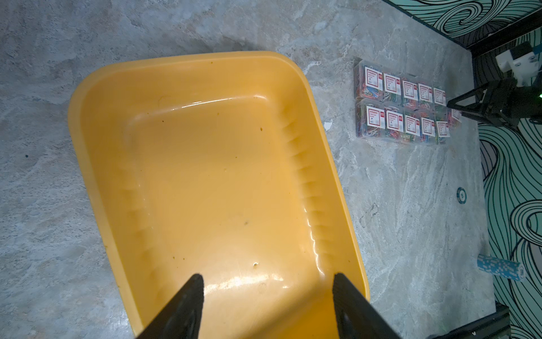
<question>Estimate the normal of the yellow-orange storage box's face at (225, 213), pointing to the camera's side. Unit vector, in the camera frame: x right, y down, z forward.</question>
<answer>(0.38, -0.13, -0.92)</answer>
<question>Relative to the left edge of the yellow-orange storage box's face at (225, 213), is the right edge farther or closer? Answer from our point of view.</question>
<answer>farther</answer>
